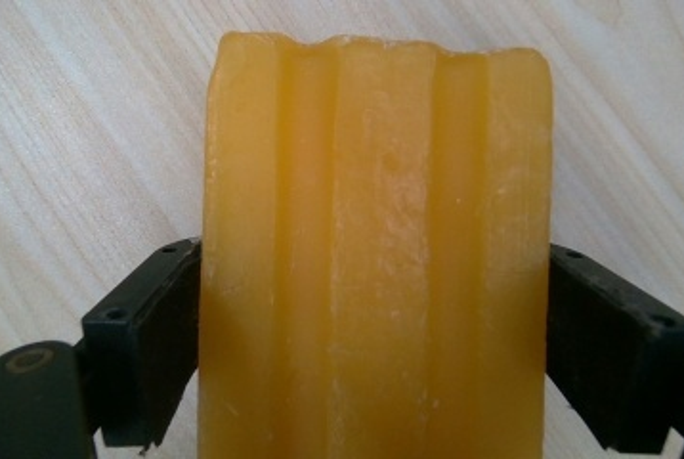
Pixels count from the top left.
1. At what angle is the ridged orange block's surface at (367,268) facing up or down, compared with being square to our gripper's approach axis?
18 deg up
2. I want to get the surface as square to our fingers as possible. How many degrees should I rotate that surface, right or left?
0 deg
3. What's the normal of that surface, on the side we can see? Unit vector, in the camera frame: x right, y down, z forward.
(0.06, 0.01, -1.00)
